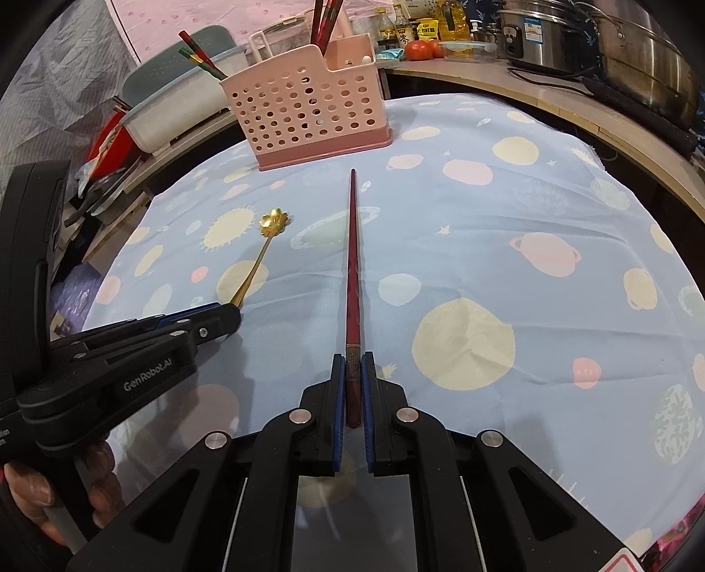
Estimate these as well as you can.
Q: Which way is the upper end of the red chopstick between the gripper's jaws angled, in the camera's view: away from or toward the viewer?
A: away from the viewer
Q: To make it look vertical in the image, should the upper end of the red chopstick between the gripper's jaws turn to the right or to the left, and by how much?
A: 0°
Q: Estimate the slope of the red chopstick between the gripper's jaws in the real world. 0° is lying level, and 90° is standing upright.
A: 5°
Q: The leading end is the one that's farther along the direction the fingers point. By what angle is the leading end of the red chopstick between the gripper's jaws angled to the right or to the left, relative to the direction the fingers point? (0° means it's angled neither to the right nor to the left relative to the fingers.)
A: 0°
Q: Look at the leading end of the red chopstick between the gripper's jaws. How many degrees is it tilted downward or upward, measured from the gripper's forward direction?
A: 33° upward
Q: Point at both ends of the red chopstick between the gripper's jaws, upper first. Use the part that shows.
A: 353,169 and 353,427
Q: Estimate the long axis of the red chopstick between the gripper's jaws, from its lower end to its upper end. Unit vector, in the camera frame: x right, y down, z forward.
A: [0.00, -0.72, 0.69]
